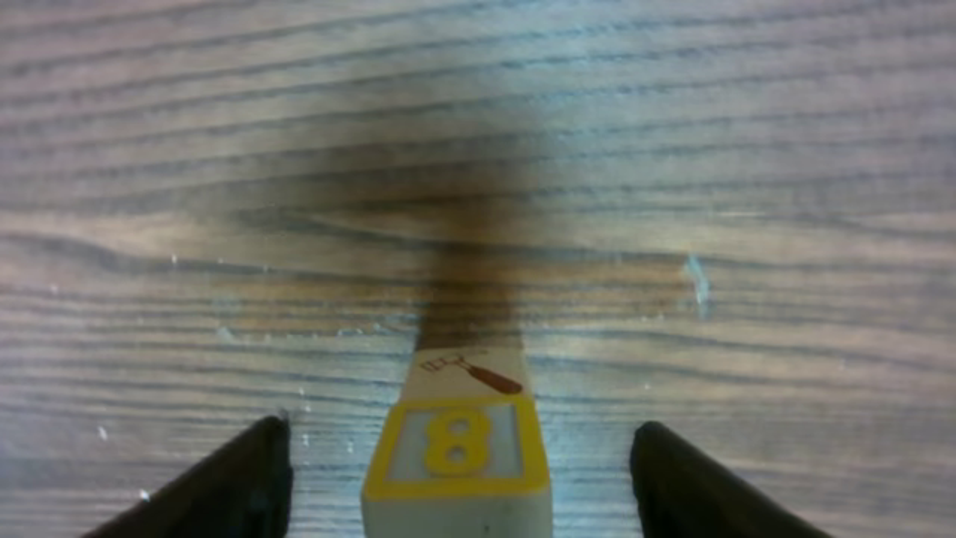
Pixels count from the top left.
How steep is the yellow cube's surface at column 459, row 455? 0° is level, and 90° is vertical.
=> 85 degrees.
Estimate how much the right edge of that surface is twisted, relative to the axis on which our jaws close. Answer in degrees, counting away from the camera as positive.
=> -3
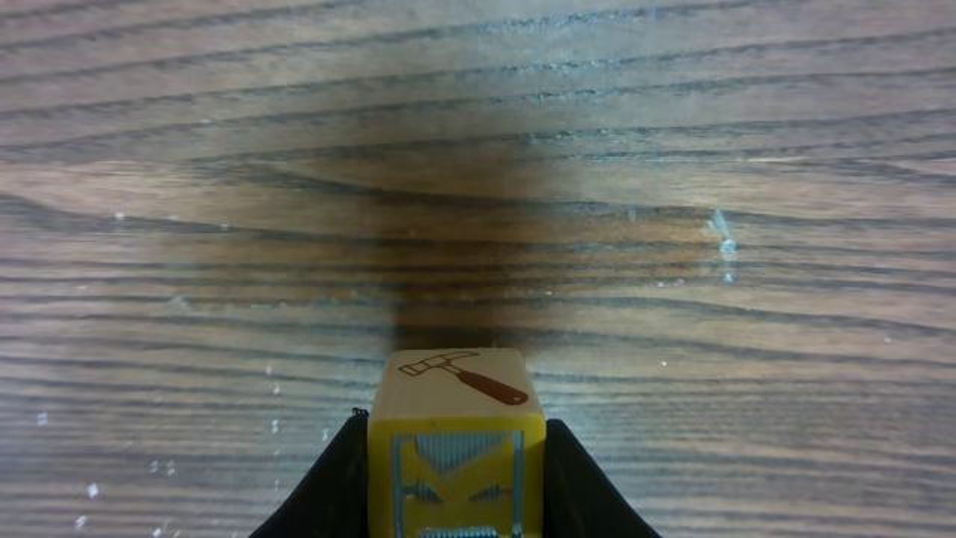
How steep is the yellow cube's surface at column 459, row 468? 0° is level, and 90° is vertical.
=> 12 degrees.
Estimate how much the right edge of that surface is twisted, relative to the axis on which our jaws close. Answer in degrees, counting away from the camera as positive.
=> 4
